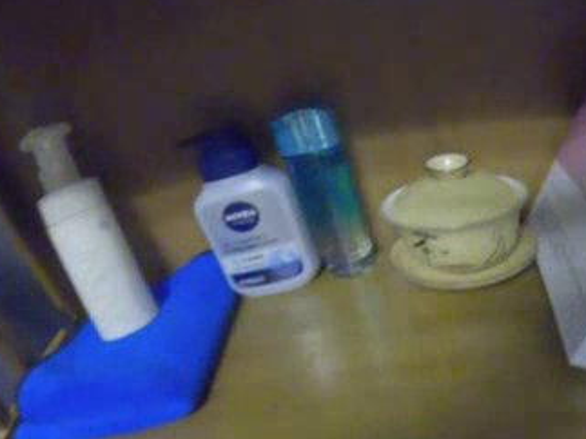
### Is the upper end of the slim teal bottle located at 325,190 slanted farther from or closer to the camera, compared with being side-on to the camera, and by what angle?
closer by 28°

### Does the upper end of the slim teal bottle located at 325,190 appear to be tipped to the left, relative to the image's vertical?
yes

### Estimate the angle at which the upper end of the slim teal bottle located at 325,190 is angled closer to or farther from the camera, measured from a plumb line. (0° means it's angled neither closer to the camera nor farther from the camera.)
closer by 7°

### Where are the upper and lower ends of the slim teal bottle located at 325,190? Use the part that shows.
293,109 and 358,273

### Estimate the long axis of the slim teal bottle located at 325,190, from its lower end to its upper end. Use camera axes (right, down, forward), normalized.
(-0.33, -0.81, -0.49)

